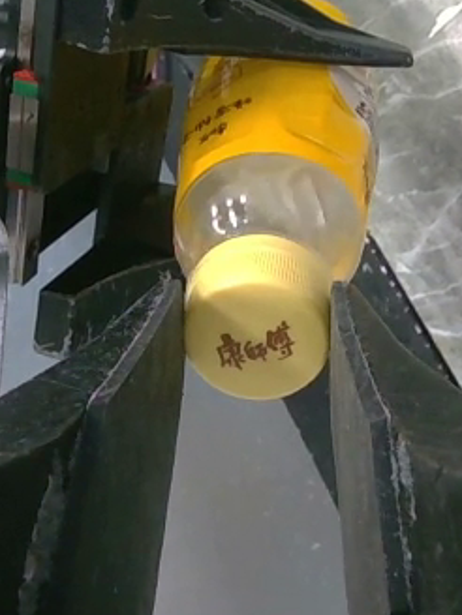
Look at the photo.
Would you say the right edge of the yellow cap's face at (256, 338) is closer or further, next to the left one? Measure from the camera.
closer
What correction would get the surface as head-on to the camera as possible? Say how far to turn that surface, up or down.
turn it up by 28°
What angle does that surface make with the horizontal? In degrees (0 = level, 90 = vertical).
37°
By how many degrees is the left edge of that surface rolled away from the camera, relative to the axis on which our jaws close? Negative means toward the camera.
7
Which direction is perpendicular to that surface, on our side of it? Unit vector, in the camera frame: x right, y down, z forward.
(-0.19, 0.42, -0.88)
